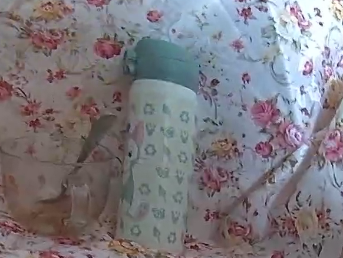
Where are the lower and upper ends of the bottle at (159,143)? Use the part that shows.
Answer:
(145,246) and (165,41)
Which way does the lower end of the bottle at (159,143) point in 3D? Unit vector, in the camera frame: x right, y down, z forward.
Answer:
(-0.15, 0.97, -0.17)
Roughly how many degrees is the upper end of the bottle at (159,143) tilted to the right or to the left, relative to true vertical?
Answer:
To the right by 2 degrees
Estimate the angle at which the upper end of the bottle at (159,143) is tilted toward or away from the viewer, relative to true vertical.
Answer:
Away from the viewer by 18 degrees
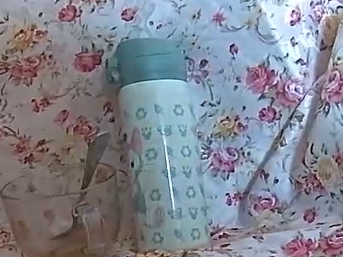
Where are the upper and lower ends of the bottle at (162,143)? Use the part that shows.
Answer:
(145,37) and (175,250)
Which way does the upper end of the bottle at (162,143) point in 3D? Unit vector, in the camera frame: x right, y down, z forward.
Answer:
(-0.12, -0.99, 0.12)
